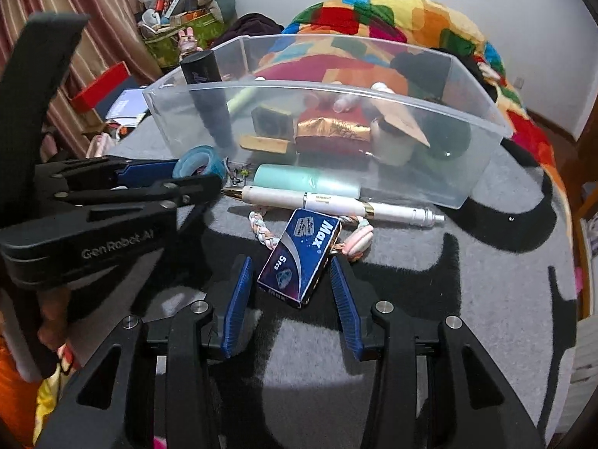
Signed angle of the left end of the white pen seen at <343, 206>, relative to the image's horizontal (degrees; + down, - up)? -8
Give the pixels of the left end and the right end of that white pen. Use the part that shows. <241, 193> and <444, 220>
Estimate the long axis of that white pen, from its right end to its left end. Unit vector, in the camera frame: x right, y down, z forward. x=-0.99, y=-0.14, z=0.08
